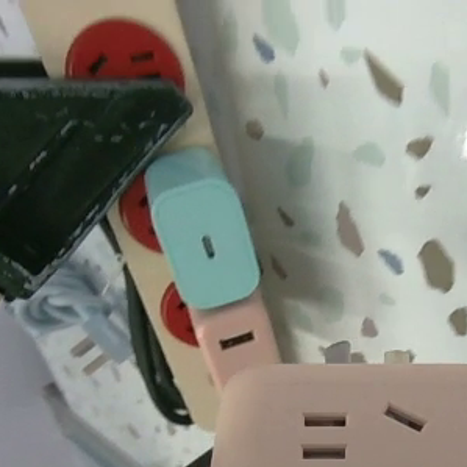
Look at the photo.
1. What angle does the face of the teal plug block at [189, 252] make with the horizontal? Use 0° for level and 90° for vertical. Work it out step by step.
Normal (right, down, forward): x=0.12, y=0.29, z=-0.95
Up: x=-0.77, y=0.38, z=-0.51
Result: 60°
